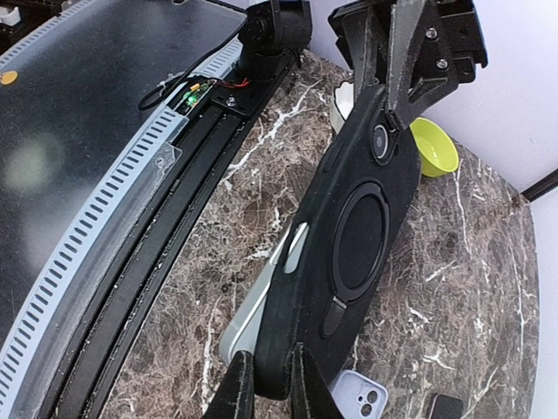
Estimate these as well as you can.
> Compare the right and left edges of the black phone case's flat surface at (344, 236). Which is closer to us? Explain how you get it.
Normal (right, down, forward): [0.71, 0.13, -0.69]
Result: left
